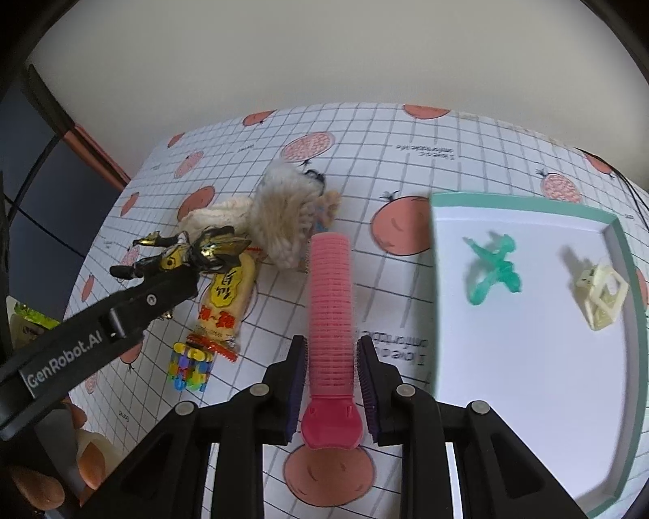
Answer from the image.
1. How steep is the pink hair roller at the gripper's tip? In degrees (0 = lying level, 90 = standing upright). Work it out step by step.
Ends: upper (x=330, y=232); lower (x=332, y=449)
Axis, lower to upper (right, down, forward): x=0.00, y=-0.90, z=0.43
Up: x=-0.28, y=-0.46, z=-0.84
Result: 3 degrees
